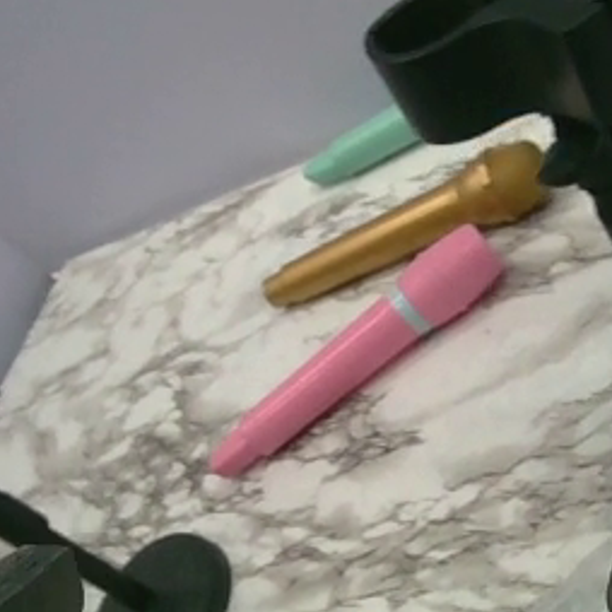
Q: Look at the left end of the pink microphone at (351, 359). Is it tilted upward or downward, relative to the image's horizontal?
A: Down
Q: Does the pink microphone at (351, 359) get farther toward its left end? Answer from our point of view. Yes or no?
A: Yes
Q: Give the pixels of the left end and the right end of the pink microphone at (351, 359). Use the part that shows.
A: (214, 473) and (489, 244)
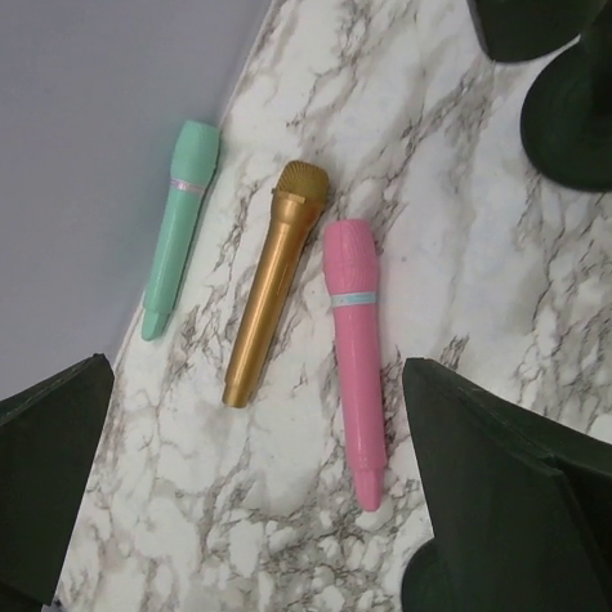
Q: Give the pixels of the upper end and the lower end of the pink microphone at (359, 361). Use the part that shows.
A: (349, 219) and (369, 510)
